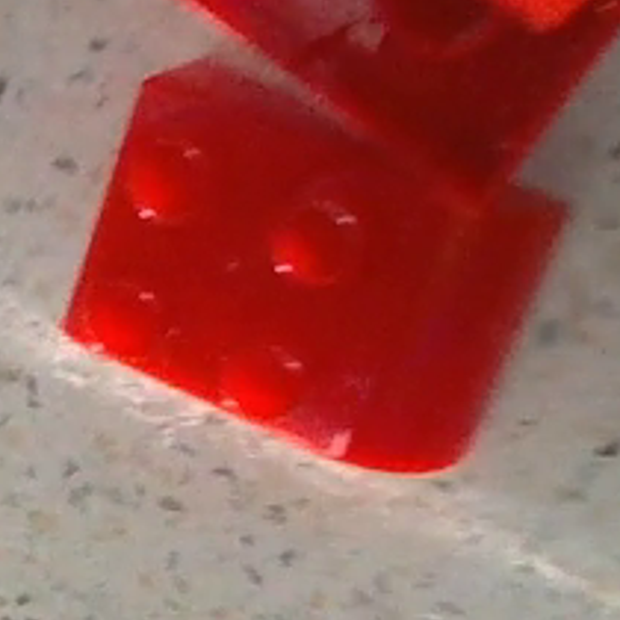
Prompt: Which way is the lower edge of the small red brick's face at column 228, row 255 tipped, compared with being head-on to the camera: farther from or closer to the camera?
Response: Farther from the camera.

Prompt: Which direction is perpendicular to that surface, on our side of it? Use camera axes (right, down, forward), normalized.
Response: (-0.19, 0.33, -0.92)

